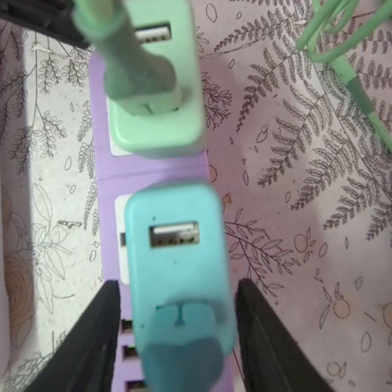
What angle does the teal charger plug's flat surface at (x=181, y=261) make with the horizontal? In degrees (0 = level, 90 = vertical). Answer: 3°.
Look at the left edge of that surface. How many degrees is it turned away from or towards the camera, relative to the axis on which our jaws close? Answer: 5° away from the camera.
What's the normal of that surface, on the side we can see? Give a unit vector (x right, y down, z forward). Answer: [-0.02, 0.04, -1.00]
